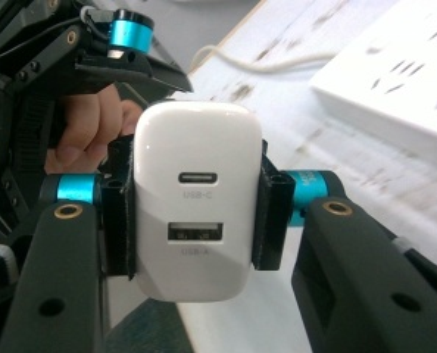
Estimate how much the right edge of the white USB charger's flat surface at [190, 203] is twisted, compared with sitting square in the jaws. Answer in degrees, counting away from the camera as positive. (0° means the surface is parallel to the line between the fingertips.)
-1

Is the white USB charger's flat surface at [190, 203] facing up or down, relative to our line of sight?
Down

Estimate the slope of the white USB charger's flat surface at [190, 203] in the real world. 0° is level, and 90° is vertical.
71 degrees

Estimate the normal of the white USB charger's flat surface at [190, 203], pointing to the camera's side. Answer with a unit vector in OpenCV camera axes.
(0.16, 0.18, -0.97)

